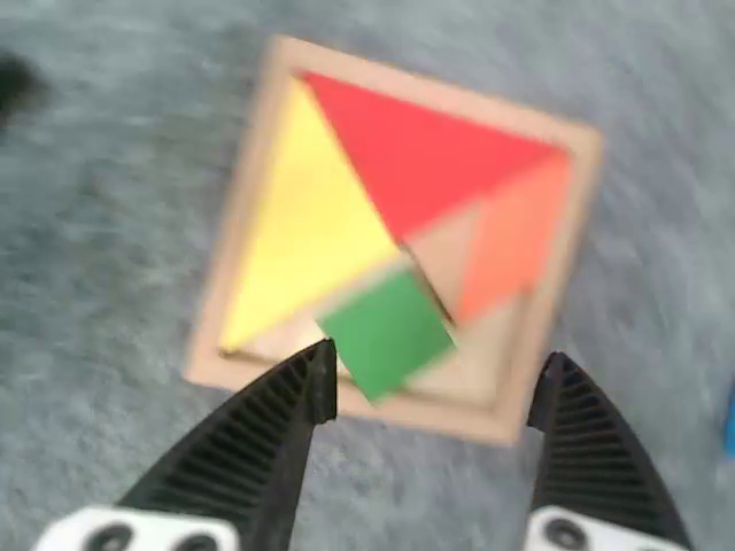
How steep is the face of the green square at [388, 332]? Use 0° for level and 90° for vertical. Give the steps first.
Normal (right, down, forward): (0.07, 0.13, -0.99)
Up: (0.06, 0.10, -0.99)
Result: 1 deg
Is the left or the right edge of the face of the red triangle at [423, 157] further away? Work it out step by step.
Normal (right, down, forward): (0.08, 0.09, -0.99)
Result: the right edge
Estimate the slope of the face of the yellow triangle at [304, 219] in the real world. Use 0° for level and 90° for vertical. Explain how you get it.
Normal (right, down, forward): (0.08, 0.15, -0.99)
Up: (0.06, 0.10, -0.99)
Result: 3 deg
